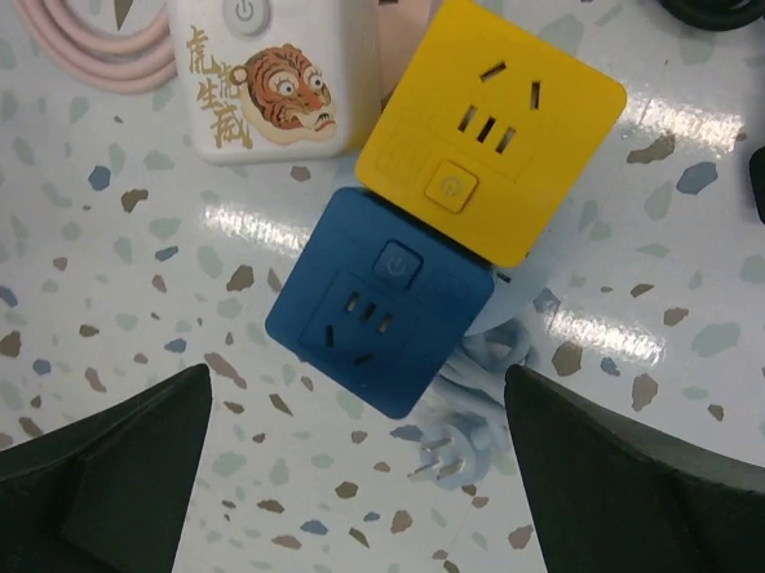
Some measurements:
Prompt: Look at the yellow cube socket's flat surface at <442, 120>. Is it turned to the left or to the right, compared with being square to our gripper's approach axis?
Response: left

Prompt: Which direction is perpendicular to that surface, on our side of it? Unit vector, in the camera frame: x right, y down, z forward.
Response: [-0.19, 0.14, -0.97]

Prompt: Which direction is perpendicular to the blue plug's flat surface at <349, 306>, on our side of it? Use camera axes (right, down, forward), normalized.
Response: [-0.22, 0.16, -0.96]

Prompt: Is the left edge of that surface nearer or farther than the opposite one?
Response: farther

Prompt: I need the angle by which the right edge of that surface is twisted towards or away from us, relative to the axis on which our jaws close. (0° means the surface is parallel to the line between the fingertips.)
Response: towards by 15 degrees

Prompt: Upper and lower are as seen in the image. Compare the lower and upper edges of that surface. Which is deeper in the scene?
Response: lower

